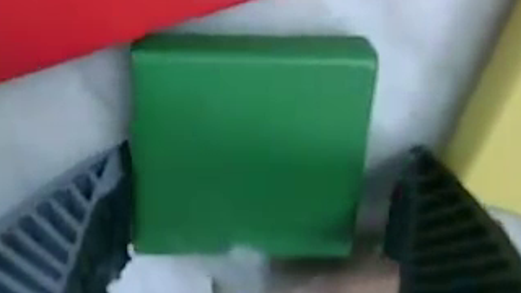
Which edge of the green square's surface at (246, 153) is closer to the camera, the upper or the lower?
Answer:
upper
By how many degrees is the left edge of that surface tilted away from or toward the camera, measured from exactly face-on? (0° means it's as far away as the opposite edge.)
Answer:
2° toward
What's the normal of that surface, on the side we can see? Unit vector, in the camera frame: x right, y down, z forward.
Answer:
x=0.05, y=0.54, z=-0.84
